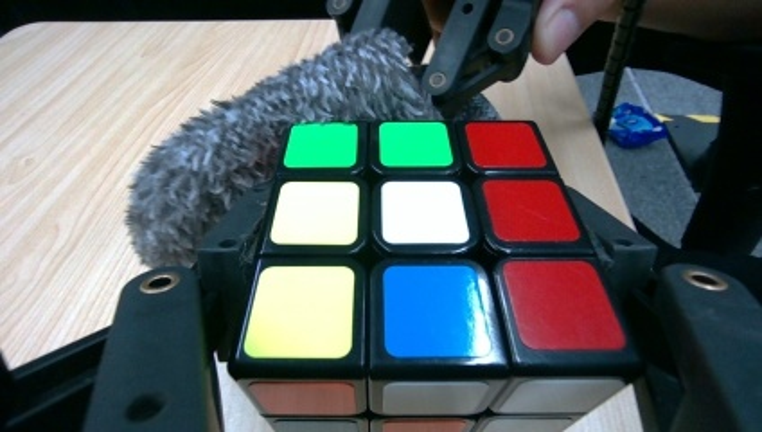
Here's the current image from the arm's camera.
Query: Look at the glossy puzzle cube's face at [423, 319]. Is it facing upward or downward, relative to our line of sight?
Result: Up.
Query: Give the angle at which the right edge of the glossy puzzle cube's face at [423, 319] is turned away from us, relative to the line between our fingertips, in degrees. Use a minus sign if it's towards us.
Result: 0
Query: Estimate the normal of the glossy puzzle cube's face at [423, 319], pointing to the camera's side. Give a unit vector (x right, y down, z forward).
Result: [0.00, -0.64, -0.77]
